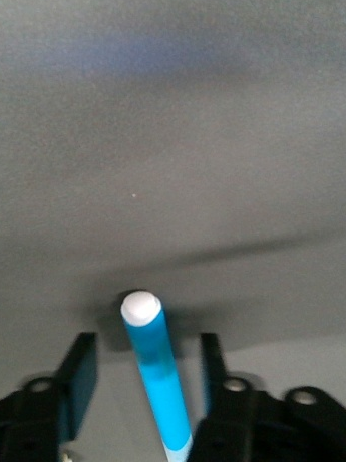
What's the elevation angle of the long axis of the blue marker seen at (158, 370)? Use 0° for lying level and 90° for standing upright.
0 degrees

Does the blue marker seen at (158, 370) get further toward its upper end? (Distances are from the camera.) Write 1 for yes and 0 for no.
0

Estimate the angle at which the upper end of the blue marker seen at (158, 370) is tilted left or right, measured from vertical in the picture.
16 degrees left

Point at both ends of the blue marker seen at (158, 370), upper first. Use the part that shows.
(136, 291) and (184, 461)

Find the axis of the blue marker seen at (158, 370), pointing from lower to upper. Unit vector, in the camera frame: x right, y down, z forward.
[-0.15, -0.82, -0.56]

